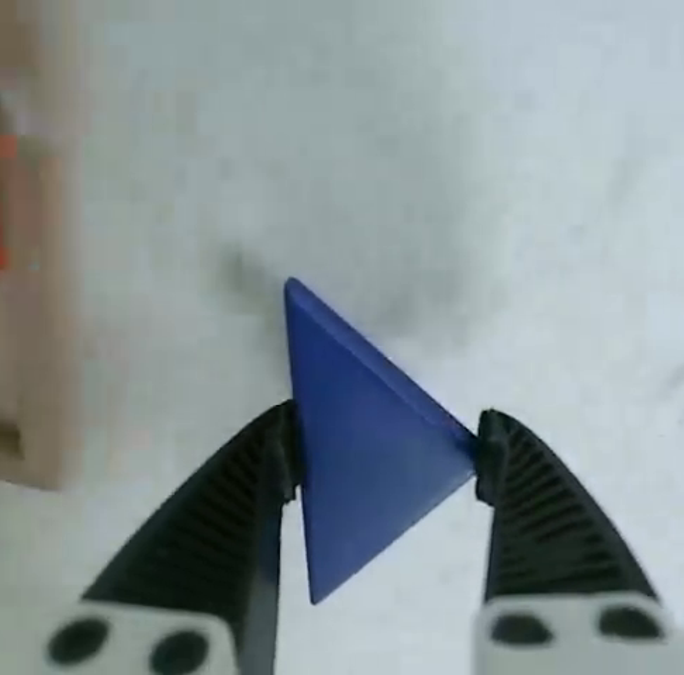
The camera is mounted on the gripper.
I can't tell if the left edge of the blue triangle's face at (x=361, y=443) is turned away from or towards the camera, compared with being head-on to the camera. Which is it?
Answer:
Away from the camera
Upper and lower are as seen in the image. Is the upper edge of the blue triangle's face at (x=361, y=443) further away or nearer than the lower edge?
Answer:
Nearer
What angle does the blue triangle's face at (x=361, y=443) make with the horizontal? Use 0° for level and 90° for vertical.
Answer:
9°
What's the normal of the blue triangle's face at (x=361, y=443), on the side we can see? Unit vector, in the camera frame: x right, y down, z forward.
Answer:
x=-0.26, y=0.43, z=-0.87
